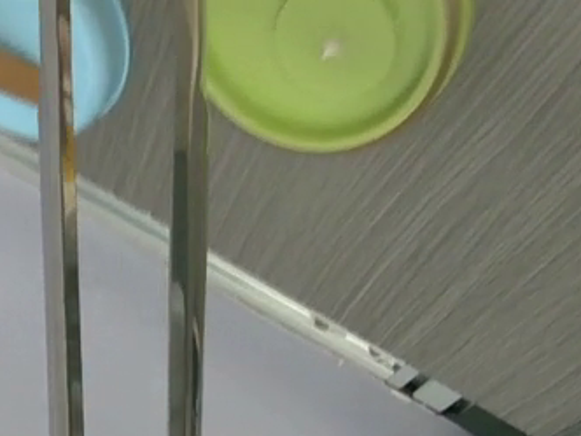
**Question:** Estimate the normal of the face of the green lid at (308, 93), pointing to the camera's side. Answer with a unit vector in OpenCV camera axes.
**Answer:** x=-0.35, y=0.63, z=-0.69

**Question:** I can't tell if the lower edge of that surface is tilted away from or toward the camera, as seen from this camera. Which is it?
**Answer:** away from the camera

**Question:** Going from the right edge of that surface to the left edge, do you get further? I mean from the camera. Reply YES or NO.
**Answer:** YES

